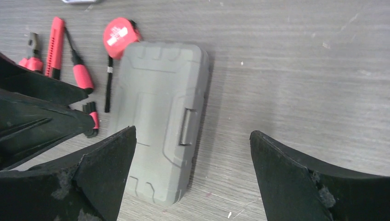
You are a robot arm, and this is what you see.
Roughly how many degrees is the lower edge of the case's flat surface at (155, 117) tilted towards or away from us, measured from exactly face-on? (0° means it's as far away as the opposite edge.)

3° towards

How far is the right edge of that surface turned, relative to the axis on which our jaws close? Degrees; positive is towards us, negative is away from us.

21

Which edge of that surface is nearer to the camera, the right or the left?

Right

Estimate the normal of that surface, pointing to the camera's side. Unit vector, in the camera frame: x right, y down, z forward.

(-0.37, -0.08, -0.93)

